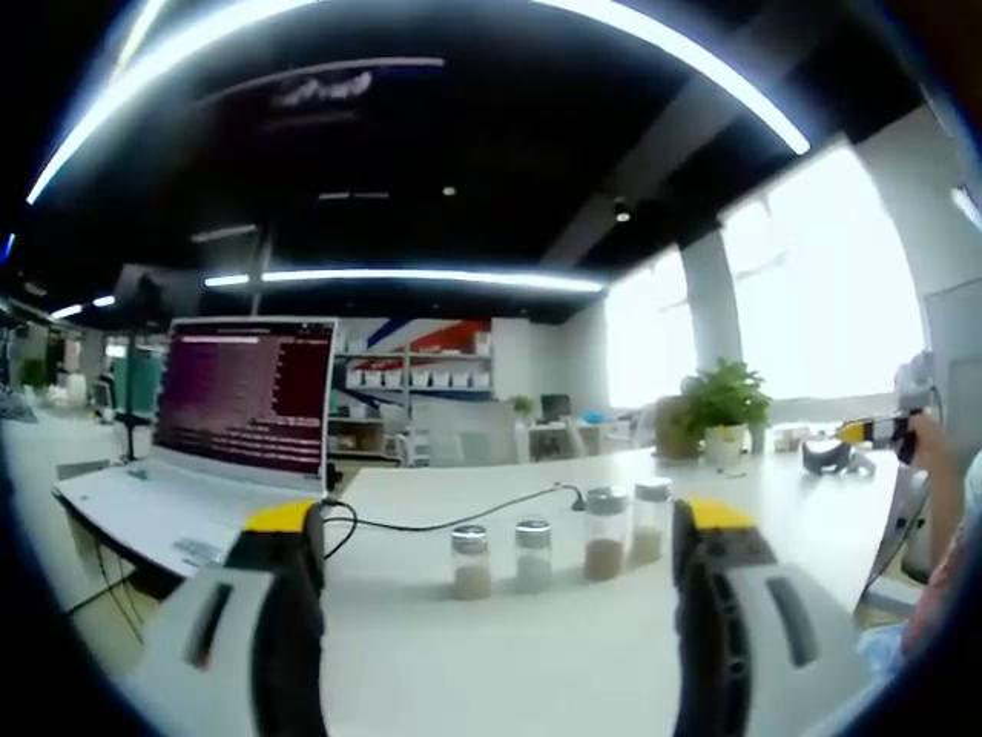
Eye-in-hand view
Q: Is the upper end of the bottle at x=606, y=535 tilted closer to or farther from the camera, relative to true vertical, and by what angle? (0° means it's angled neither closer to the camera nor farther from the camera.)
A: 1° closer to the camera.
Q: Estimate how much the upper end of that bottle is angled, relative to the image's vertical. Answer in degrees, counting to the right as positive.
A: 3
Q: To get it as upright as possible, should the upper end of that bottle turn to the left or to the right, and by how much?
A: Turn it 2° to the right.
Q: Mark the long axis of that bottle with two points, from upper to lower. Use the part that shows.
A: x=607, y=489 and x=603, y=580
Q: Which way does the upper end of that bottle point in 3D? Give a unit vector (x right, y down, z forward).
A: [-0.04, -0.99, 0.10]
